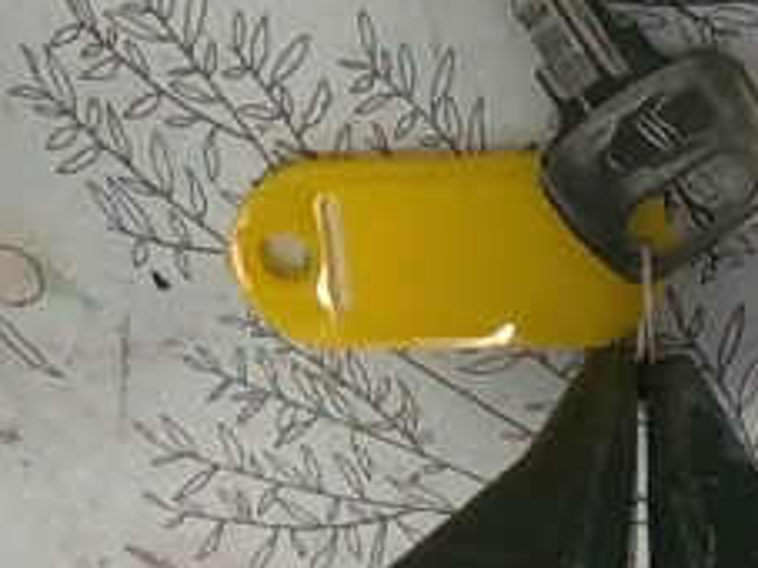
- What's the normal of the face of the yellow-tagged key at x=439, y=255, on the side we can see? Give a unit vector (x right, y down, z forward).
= (-0.24, 0.43, -0.87)
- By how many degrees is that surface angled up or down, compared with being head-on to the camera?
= 25° down
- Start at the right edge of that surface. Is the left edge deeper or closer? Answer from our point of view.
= Deeper
